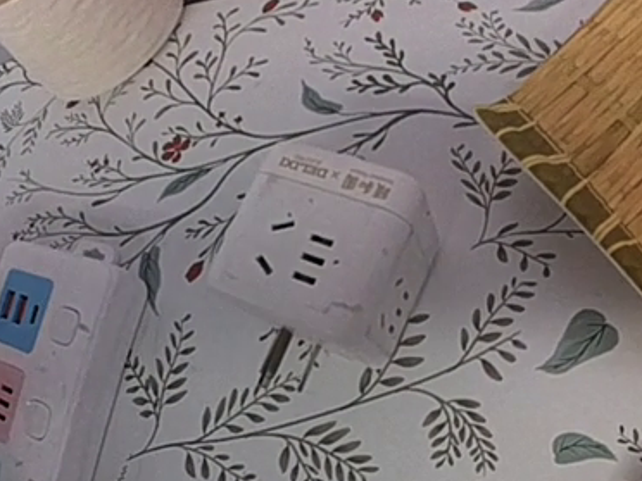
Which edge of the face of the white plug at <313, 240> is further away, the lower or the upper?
upper
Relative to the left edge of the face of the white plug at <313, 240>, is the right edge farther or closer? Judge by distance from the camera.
closer
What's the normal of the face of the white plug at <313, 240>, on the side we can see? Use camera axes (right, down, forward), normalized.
[-0.31, -0.33, -0.89]
